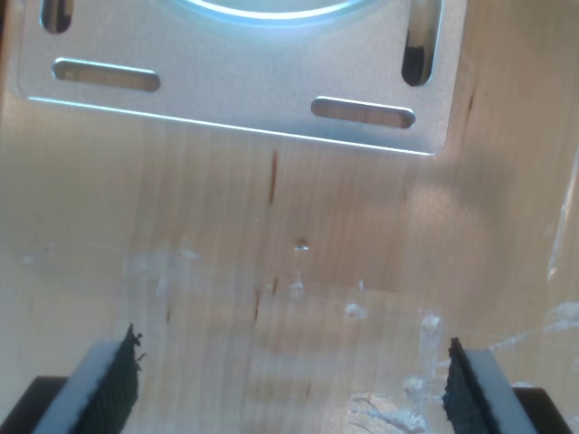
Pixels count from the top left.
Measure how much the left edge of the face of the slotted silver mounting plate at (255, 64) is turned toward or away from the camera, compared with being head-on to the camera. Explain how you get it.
Normal (right, down, forward): x=0.00, y=0.15, z=-0.99
Result: Away from the camera by 3°.
